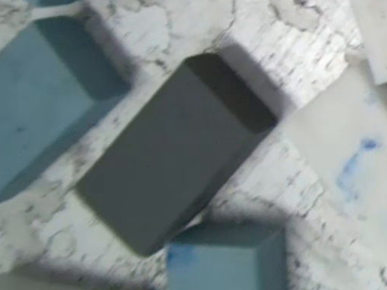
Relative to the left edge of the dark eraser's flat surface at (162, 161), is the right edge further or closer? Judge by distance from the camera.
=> Closer.
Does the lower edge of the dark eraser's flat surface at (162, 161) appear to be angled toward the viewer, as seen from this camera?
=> No.
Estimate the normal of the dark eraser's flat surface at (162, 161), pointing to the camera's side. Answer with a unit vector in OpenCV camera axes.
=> x=-0.67, y=0.28, z=-0.69
